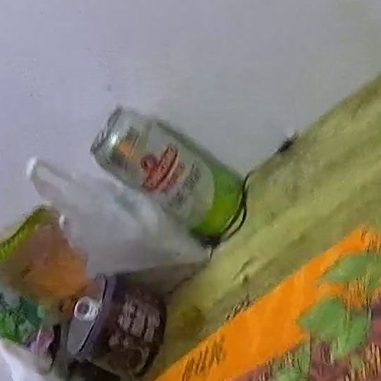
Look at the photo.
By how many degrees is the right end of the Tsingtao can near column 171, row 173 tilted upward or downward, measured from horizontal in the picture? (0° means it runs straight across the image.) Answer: 37° down
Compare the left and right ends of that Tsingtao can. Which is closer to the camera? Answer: Left
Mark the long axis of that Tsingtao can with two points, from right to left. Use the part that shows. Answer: column 239, row 223 and column 104, row 123
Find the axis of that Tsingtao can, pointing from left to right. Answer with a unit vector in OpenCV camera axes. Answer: x=0.77, y=0.55, z=0.31
